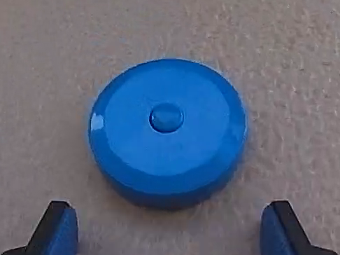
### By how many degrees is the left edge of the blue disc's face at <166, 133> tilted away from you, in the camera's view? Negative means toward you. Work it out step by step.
Normal (right, down, forward): x=-0.08, y=-0.47, z=-0.88
Result: 6

